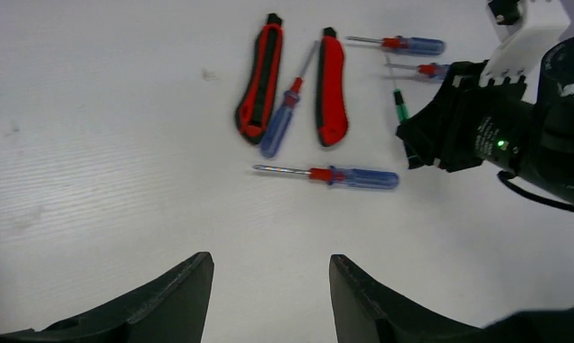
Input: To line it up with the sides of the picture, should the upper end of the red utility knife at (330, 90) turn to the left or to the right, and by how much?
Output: turn it 1 degree left
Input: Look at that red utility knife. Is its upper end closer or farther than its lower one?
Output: farther
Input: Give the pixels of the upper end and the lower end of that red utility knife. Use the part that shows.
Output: (331, 27) and (329, 147)
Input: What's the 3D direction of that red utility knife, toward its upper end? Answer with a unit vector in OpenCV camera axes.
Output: [0.04, -0.95, 0.30]
